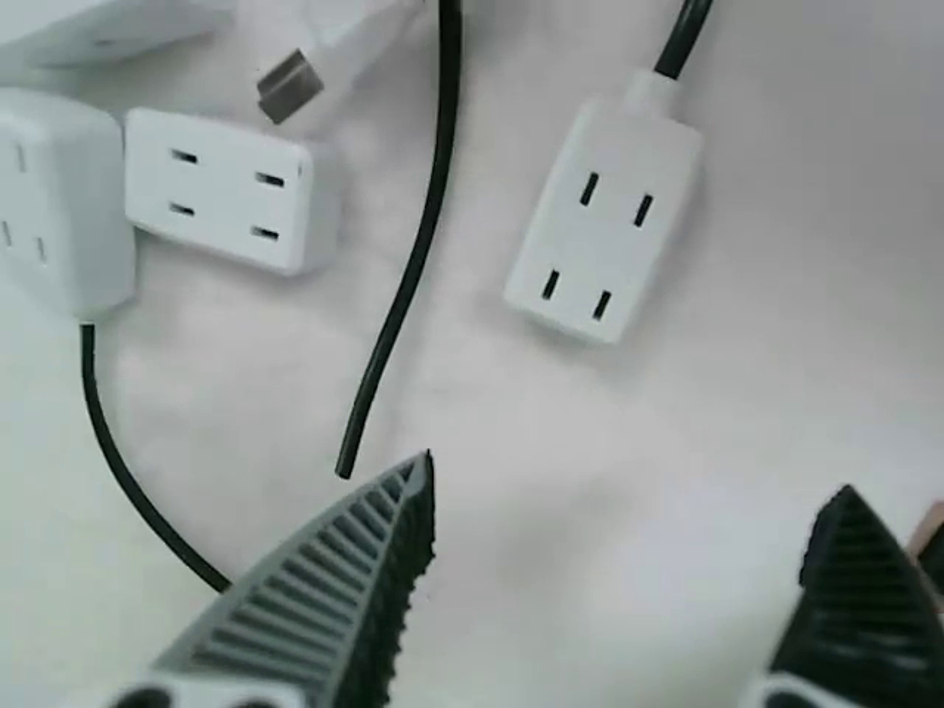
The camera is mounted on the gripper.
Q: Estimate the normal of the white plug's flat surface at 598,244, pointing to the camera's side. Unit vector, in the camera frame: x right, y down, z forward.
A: x=-0.18, y=0.24, z=-0.95
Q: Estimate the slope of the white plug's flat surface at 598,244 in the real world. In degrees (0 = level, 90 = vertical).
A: 3°
